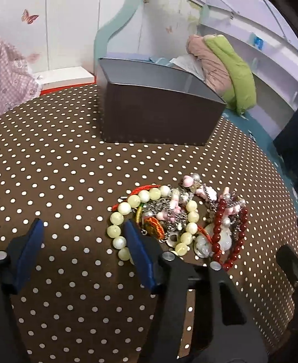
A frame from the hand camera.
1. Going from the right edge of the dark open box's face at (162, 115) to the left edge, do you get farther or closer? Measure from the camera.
Closer
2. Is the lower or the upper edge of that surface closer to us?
The upper edge
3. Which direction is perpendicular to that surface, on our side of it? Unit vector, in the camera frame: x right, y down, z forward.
[0.25, 0.83, -0.50]
